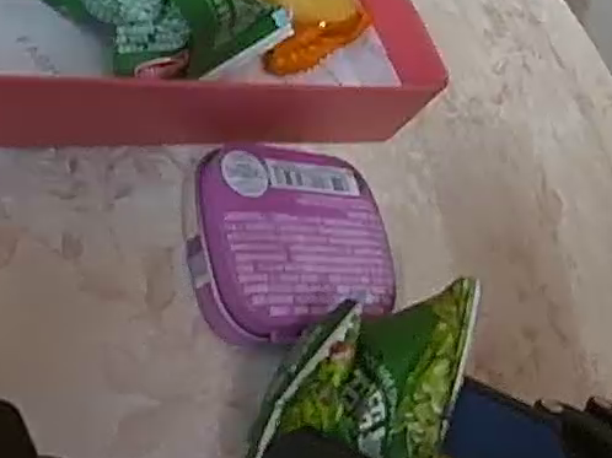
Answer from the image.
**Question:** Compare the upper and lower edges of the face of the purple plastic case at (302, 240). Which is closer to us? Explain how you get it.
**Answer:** Normal (right, down, forward): [0.62, -0.40, -0.68]
Result: lower

